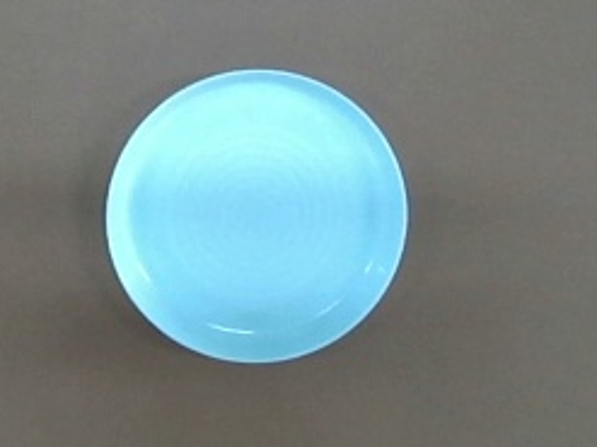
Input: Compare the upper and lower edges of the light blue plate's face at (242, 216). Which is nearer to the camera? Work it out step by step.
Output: Normal (right, down, forward): [0.13, 0.24, -0.96]
Result: Upper.
